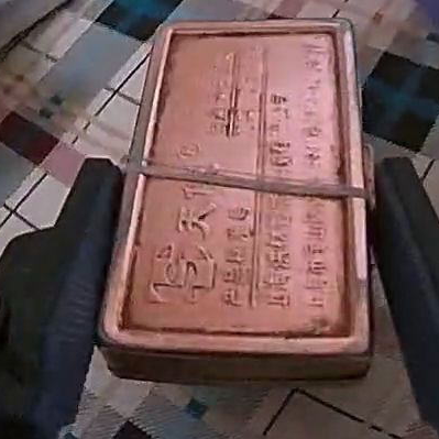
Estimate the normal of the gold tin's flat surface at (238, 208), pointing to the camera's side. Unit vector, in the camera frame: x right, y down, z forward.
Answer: (-0.11, -0.49, -0.86)
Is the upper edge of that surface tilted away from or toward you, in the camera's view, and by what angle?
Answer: 31° away from me.
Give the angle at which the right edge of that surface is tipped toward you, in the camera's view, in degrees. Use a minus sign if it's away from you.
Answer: 6
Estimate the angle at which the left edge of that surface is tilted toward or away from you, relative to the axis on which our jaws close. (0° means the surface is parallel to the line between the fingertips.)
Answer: 5° away from me.
